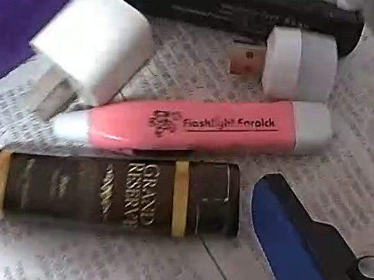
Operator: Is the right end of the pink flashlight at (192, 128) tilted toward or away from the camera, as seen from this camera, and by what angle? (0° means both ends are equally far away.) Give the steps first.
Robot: Ends: right (332, 125); left (51, 126)
Axis, left to right (right, down, forward): x=1.00, y=0.00, z=0.05
Result: 4 deg away.
